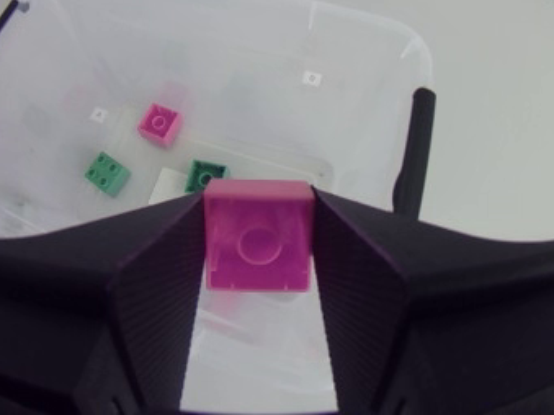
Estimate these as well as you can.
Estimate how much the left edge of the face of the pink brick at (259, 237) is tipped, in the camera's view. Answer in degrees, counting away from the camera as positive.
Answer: 3
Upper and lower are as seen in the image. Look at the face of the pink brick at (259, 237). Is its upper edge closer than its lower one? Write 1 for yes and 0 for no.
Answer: 1
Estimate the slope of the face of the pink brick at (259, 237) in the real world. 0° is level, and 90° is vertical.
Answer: 32 degrees
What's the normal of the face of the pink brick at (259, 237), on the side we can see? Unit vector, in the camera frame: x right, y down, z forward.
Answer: x=0.01, y=0.35, z=-0.94
